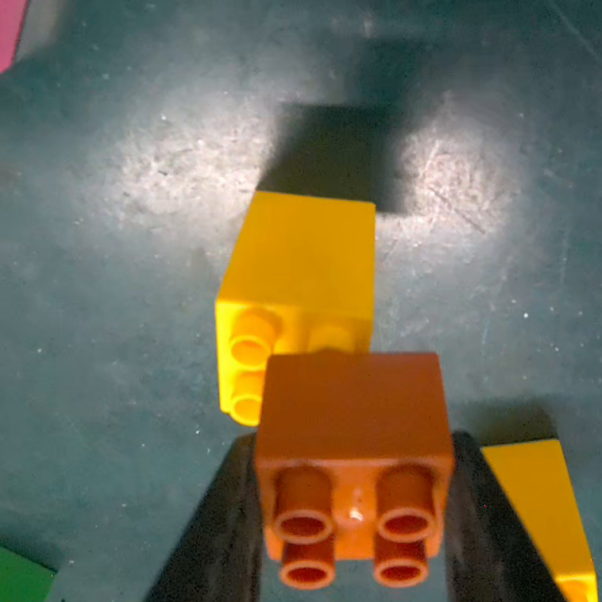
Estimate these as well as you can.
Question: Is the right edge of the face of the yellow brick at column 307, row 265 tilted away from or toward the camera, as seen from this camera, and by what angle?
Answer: Away by 1 deg

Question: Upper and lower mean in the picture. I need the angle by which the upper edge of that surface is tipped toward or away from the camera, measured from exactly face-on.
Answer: Away by 50 deg

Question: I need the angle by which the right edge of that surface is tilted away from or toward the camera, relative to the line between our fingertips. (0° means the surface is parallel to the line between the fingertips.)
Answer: Away by 2 deg

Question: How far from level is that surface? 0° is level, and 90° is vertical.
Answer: 89 deg

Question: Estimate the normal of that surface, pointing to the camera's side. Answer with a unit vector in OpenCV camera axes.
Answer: x=0.00, y=-0.73, z=-0.69

